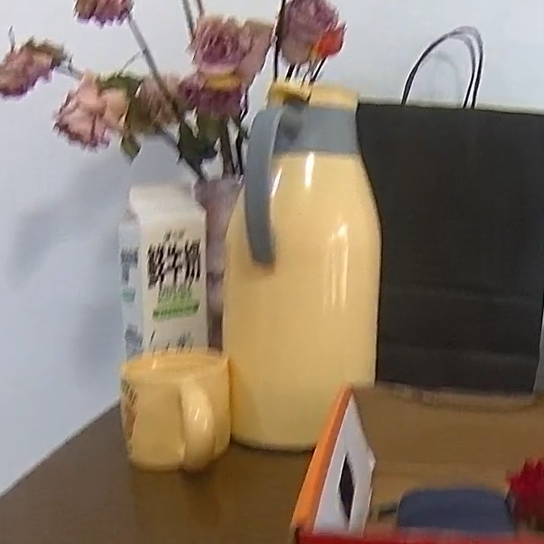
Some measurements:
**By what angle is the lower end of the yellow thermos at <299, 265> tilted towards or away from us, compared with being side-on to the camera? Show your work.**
Ends: lower <292, 451>; upper <319, 82>
Axis, upper to lower (right, down, forward): [-0.04, 1.00, 0.02]
Result: Away from us by 1°

